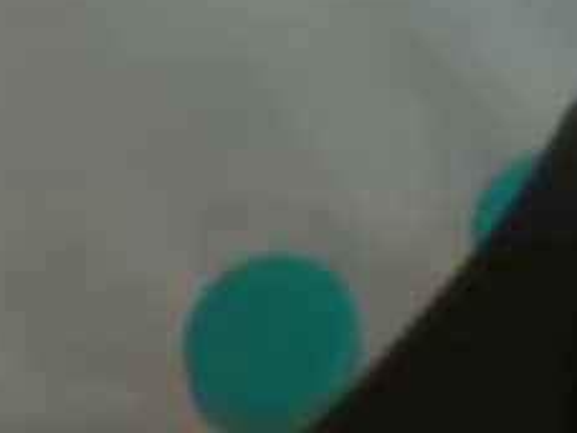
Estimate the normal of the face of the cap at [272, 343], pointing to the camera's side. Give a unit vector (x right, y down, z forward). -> x=-0.02, y=-0.47, z=-0.88
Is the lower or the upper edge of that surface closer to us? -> Lower.
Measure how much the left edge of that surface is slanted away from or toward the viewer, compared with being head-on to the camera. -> Away by 2°.
